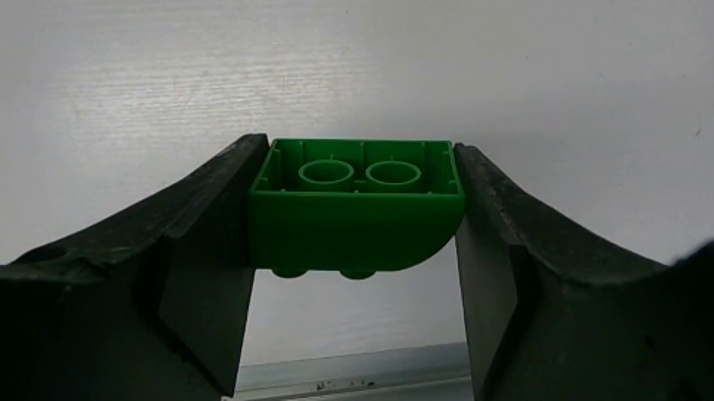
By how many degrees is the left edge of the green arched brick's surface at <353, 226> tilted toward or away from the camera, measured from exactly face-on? 5 degrees away from the camera
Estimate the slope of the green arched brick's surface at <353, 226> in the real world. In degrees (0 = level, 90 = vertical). 26 degrees
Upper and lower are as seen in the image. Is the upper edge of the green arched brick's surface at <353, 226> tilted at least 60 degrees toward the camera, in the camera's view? no
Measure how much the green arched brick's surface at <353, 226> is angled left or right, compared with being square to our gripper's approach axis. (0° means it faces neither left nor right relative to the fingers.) 1 degree left
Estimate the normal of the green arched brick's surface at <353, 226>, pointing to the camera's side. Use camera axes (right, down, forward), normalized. (-0.06, 0.56, -0.83)
